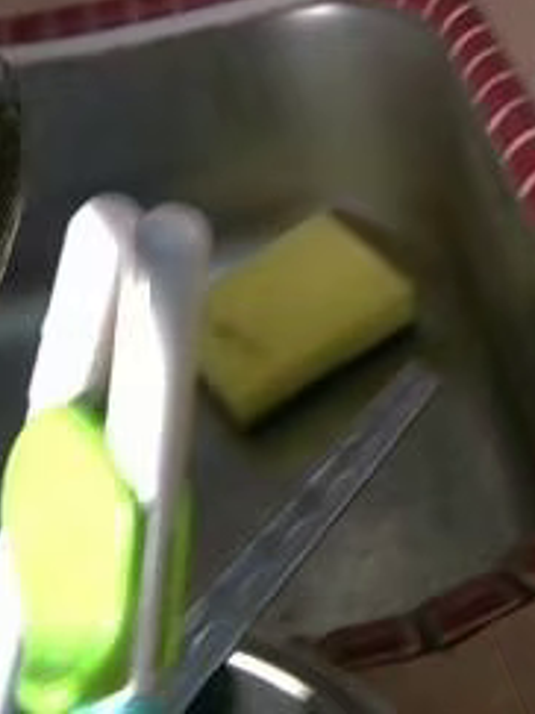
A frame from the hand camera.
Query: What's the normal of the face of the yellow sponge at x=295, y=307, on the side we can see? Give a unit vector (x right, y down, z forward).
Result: (-0.19, -0.60, -0.78)
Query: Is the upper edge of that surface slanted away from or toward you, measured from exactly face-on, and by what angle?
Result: 40 deg away from me
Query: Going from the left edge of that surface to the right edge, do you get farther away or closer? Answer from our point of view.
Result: closer
